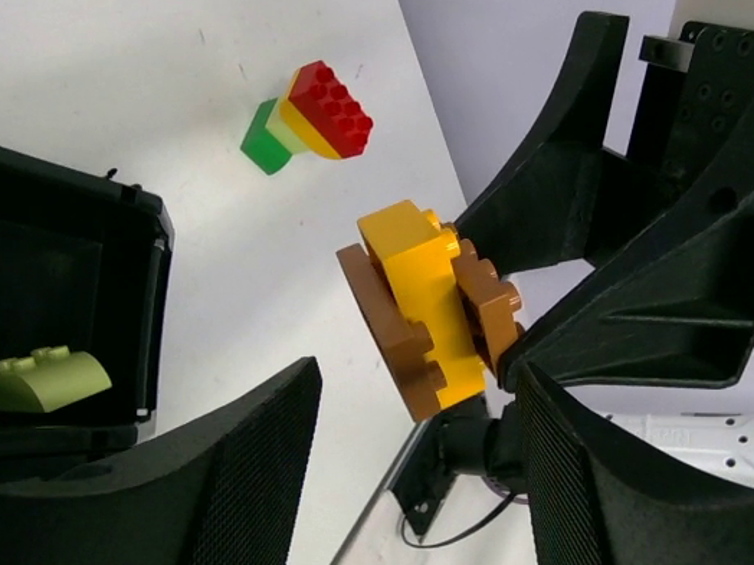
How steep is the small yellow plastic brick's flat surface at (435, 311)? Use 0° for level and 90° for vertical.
49 degrees

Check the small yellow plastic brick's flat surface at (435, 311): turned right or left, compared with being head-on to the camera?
right

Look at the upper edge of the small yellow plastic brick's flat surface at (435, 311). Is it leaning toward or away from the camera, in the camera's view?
toward

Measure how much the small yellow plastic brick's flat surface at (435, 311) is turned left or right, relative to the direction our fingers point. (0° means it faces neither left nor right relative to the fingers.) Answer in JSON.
{"direction": "right", "degrees": 18}

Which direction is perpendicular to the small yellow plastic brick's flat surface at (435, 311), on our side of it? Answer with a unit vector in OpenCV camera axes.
x=0.16, y=0.33, z=-0.93

